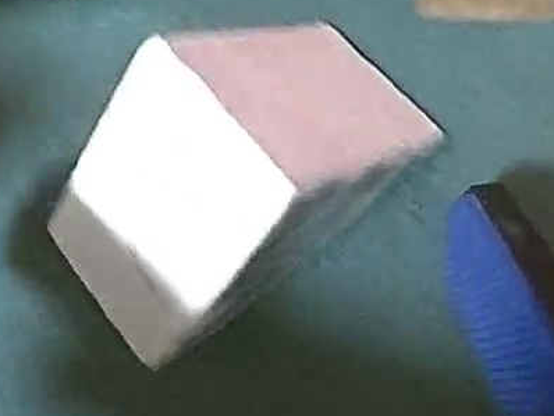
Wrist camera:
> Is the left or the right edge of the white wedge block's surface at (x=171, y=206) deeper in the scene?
the left edge
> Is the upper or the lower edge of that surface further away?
the lower edge
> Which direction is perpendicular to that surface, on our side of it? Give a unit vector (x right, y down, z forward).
x=-0.57, y=0.22, z=-0.79
